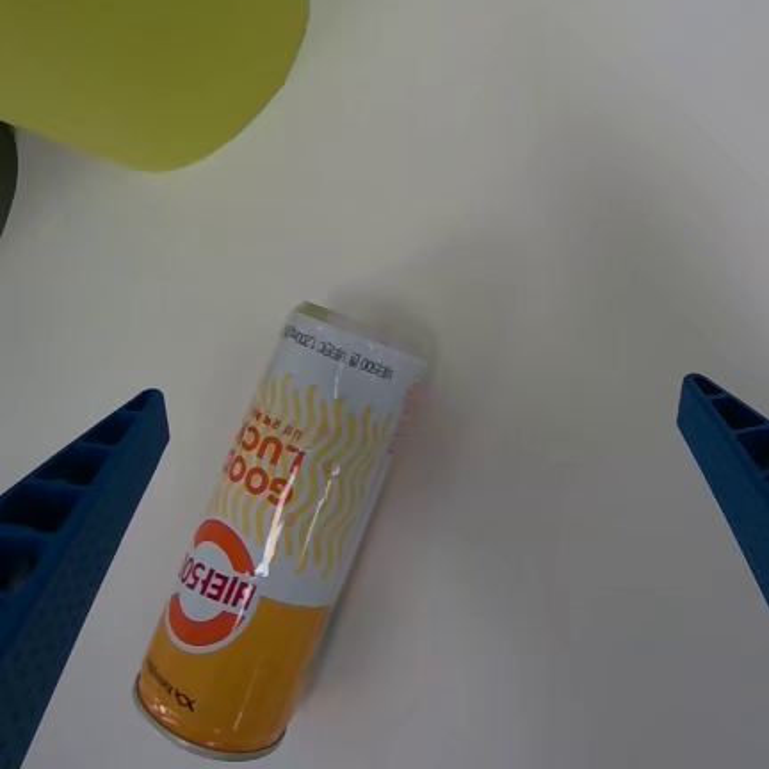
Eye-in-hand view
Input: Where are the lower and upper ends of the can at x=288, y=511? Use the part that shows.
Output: x=196, y=751 and x=361, y=323
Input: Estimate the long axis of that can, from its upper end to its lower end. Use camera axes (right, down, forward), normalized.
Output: (-0.35, 0.94, 0.03)
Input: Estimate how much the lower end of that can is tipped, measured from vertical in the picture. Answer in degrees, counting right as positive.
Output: -21
